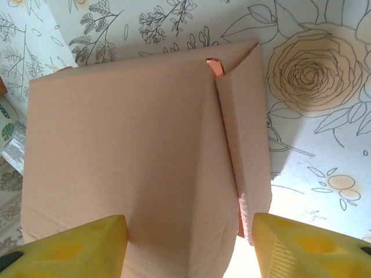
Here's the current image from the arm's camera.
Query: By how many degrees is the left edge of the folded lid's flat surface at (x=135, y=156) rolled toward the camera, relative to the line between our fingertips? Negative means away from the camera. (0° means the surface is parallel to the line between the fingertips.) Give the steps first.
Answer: Normal (right, down, forward): [-0.58, 0.02, -0.82]
Line between the fingertips: [1.00, -0.02, -0.01]
Result: -35
